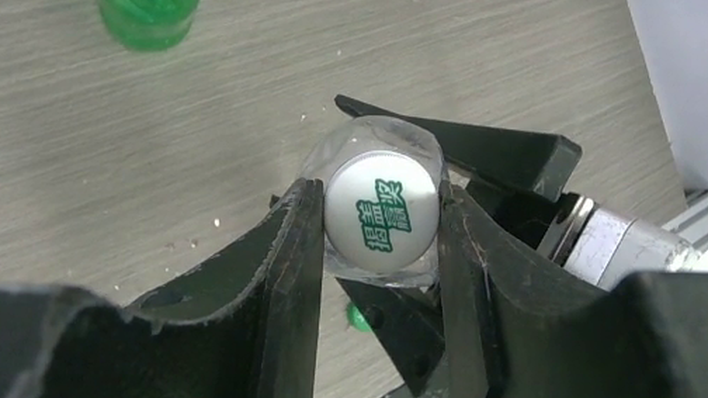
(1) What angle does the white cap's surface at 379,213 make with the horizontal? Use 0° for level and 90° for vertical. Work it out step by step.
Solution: Normal (right, down, forward): [-0.12, 0.36, -0.93]
Up: [0.37, 0.02, -0.93]
Result: 35 degrees
